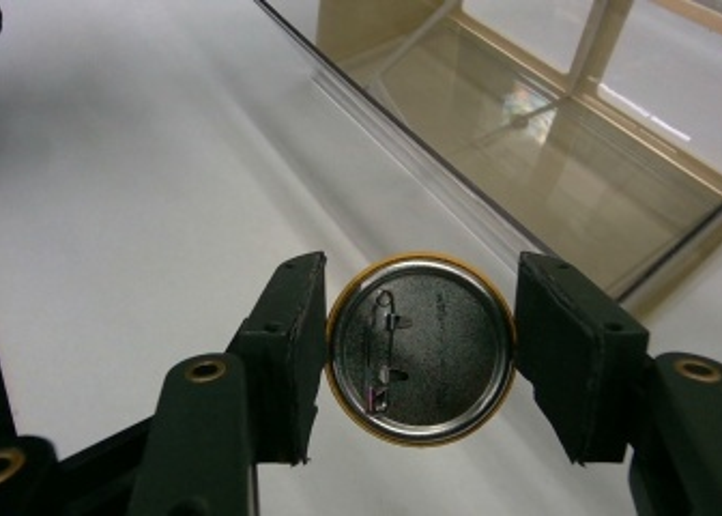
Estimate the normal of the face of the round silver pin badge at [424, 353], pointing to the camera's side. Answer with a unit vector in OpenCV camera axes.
x=-0.04, y=-0.05, z=-1.00

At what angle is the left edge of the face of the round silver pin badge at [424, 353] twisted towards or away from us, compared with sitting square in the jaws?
0 degrees

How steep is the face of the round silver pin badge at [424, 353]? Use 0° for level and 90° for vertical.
33 degrees

